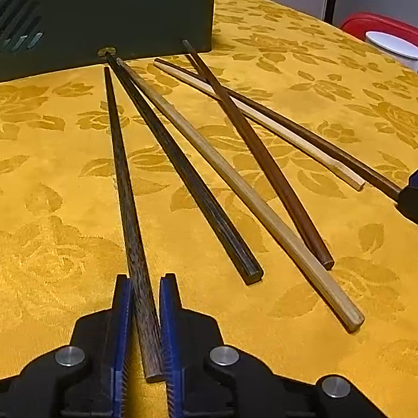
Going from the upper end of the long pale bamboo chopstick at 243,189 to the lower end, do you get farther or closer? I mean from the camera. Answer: Closer.
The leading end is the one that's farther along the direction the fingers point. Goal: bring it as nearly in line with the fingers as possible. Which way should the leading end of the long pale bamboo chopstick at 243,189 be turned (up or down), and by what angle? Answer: Turn it 25° down.
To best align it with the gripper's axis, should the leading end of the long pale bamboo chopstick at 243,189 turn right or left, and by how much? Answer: Turn it 23° right.
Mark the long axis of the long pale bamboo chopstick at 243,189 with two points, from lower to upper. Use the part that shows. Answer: 359,328 and 115,59
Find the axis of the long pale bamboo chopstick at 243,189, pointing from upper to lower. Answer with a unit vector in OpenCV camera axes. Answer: x=0.49, y=0.63, z=-0.61
